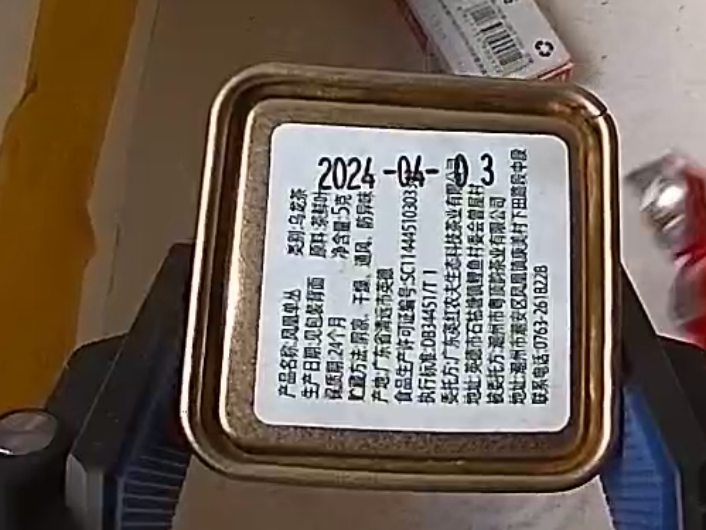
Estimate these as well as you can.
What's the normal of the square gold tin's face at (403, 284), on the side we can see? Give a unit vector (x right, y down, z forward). (0.00, -0.12, -0.99)
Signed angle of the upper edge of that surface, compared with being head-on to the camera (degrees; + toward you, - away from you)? -5
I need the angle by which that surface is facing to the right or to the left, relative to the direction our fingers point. right by 2°
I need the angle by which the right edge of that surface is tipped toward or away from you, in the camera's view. away by 3°
